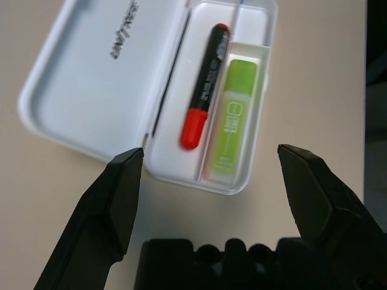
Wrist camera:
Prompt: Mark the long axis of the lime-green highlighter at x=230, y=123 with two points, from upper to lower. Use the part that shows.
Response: x=245, y=60 and x=217, y=181

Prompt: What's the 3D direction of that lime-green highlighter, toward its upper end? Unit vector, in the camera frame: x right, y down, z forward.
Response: (0.25, -0.93, 0.26)

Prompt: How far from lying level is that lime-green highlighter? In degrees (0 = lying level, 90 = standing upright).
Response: 3 degrees.

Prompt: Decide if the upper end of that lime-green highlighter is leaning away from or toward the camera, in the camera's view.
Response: Away.

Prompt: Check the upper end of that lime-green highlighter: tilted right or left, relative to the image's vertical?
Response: Right.

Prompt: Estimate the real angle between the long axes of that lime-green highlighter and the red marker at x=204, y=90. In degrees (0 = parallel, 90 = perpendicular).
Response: 1 degree.

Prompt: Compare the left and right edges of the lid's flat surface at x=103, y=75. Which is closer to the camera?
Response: Left.

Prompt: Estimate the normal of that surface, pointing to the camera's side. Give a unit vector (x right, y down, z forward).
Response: (0.85, 0.04, -0.53)

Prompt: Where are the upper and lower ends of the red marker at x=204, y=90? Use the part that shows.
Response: x=223, y=23 and x=187, y=149

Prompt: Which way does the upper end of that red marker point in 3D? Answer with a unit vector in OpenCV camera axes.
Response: (0.26, -0.93, 0.27)

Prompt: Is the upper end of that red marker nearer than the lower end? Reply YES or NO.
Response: NO

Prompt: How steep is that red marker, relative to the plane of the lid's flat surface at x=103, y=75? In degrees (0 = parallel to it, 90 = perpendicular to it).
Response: 2 degrees.

